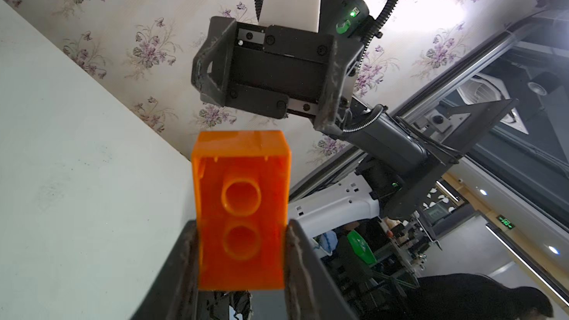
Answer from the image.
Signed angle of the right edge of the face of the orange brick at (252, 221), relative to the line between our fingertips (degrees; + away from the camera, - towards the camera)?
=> 0
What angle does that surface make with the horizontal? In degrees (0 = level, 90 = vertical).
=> 84°.
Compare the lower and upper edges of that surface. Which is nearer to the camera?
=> The upper edge.
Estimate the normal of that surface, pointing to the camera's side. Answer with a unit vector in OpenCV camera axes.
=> (0.14, 0.38, -0.91)
